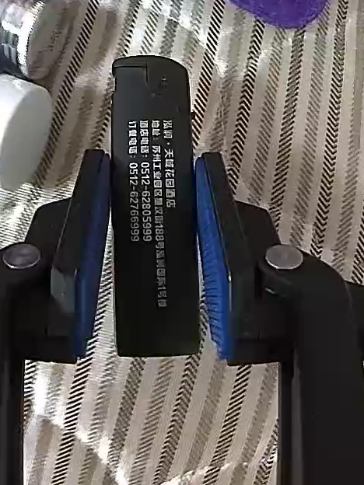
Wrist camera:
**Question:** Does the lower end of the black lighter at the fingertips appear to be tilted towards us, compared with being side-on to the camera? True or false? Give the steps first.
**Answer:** Ends: lower (157, 357); upper (152, 55)
Axis, upper to lower (right, down, forward): (0.04, 0.99, -0.13)
Result: True.

